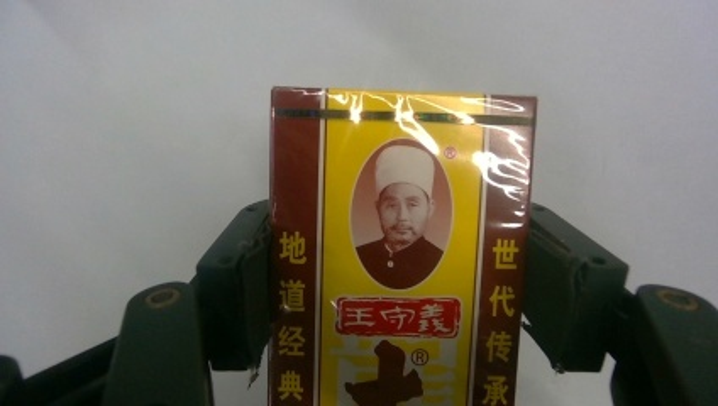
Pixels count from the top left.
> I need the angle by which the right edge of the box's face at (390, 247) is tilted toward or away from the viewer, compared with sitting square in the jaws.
1 degree toward the viewer.
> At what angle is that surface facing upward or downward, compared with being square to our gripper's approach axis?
13 degrees upward.
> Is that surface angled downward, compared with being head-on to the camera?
Yes.
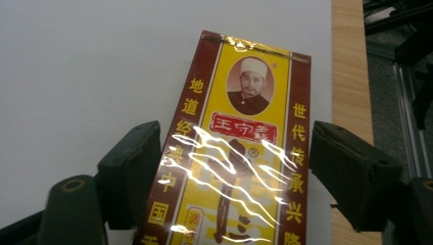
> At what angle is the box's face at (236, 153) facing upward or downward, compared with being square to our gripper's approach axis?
42 degrees upward.
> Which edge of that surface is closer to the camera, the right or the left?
The left edge.
